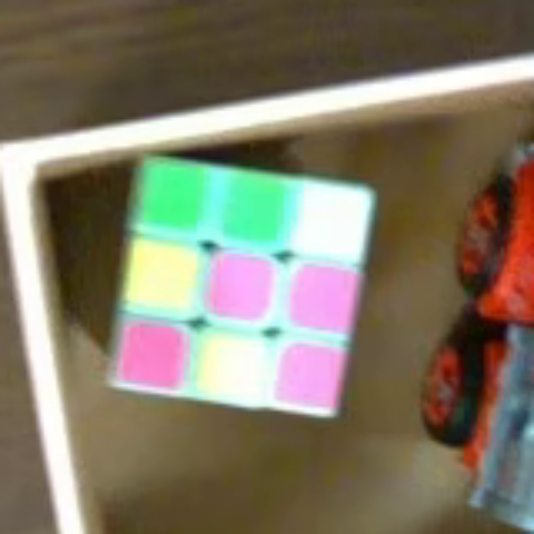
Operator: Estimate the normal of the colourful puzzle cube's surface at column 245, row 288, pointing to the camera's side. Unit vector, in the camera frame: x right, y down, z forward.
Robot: [0.15, 0.07, -0.99]
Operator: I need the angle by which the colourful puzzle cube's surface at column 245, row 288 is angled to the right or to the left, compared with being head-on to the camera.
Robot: 7 degrees to the right.
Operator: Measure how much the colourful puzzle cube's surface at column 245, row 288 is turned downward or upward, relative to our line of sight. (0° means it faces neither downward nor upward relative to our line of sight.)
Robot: 5 degrees downward.
